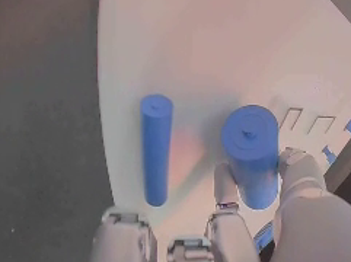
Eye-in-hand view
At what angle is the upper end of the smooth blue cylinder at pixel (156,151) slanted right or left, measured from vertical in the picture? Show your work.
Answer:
Ends: upper (158,95); lower (157,206)
Result: Right by 1°.
